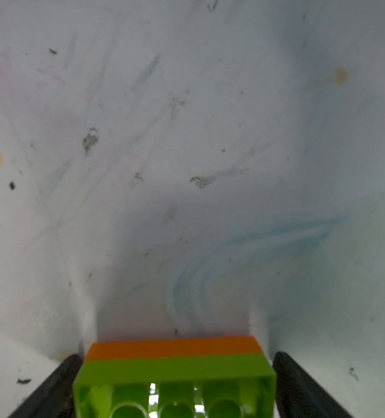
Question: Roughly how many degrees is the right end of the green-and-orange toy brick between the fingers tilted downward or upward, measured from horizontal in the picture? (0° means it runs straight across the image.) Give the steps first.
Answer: Ends: right (275, 373); left (74, 378)
Result: Upward by 1°

